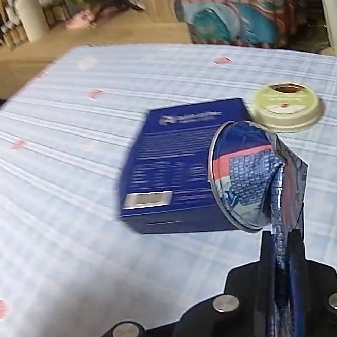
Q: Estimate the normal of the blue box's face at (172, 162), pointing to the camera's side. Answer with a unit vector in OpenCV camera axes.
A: x=-0.27, y=-0.67, z=-0.69
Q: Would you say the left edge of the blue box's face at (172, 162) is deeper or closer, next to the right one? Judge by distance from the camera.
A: deeper
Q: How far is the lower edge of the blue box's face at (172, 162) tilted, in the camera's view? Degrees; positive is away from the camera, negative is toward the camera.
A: -45
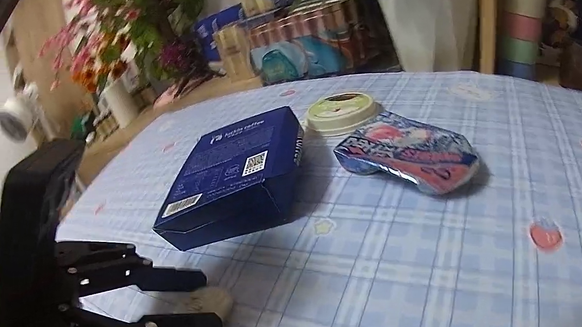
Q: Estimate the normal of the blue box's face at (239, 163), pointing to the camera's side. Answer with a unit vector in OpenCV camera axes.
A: x=-0.32, y=-0.80, z=-0.51
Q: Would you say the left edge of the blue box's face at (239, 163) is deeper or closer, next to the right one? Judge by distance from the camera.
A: deeper
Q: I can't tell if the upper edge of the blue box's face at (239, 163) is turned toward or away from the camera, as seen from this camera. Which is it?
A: away
